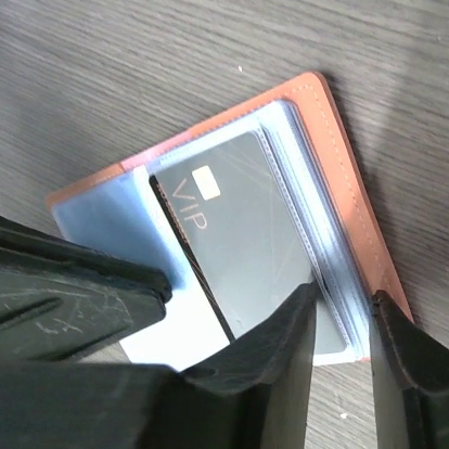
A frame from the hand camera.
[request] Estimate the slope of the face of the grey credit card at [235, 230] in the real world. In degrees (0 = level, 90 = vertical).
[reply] 1 deg.
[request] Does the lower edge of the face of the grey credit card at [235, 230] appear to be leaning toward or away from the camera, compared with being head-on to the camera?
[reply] Away.
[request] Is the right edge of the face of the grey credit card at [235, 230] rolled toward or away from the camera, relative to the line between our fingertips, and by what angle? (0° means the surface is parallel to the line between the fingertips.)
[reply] 21 deg toward.
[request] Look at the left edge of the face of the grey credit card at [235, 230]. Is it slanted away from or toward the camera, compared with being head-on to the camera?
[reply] Away.
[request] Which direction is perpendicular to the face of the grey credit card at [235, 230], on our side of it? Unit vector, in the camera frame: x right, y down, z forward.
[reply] (-0.58, 0.35, -0.74)
